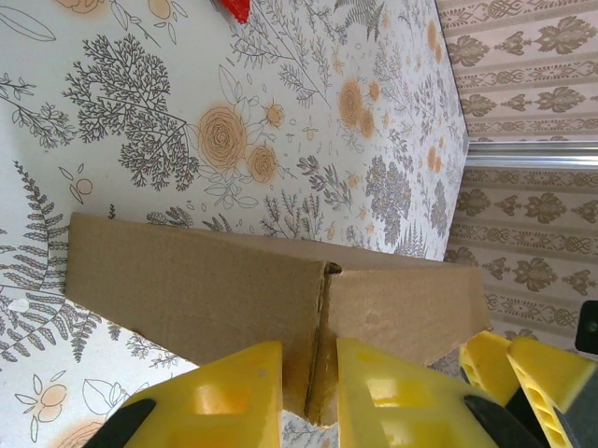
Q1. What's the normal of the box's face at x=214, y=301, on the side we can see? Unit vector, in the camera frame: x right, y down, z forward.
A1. x=-0.58, y=-0.07, z=-0.81

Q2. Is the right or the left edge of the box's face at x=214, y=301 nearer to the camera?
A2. The right edge.

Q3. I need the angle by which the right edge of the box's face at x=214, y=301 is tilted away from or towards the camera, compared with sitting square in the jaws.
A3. 34° towards the camera.

